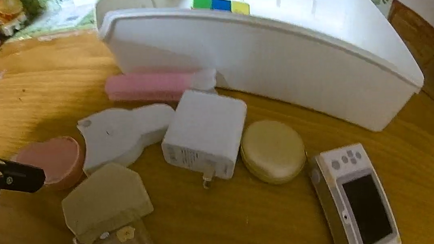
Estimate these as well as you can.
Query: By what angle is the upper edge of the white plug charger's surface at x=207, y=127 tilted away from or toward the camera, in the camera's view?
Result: Away by 37 deg.
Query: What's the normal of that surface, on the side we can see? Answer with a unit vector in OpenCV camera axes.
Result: x=0.04, y=-0.62, z=-0.78
